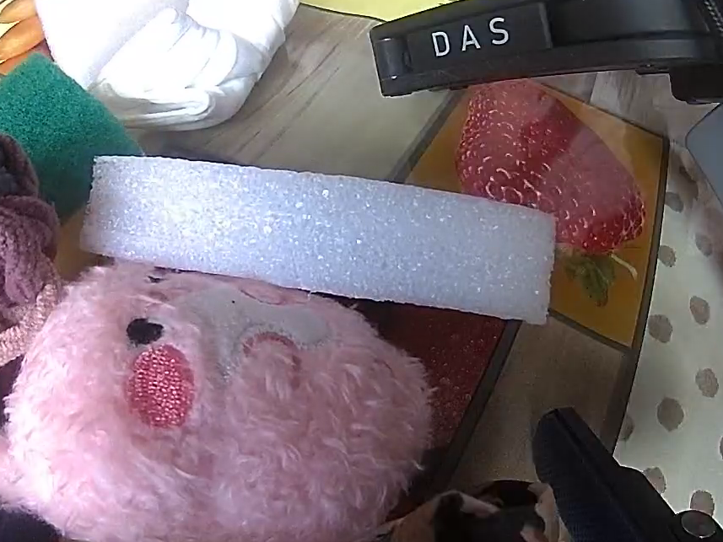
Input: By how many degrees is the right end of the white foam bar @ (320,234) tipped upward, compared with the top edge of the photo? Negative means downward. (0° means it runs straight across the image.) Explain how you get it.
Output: Ends: right (554,274); left (86,200)
Result: -9
